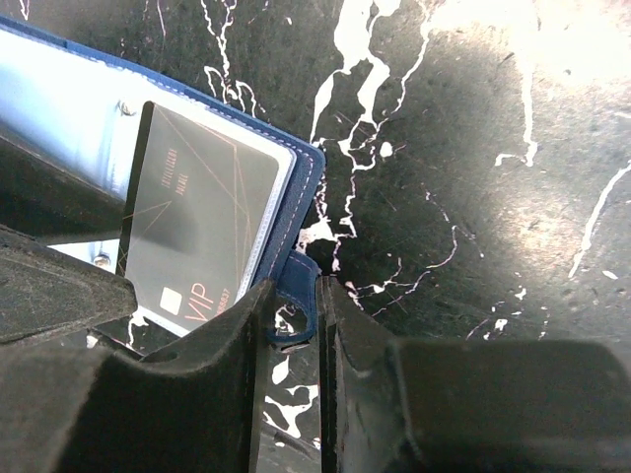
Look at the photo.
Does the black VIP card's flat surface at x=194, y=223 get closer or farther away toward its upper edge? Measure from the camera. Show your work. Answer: Normal (right, down, forward): x=-0.30, y=0.31, z=-0.90
Result: closer
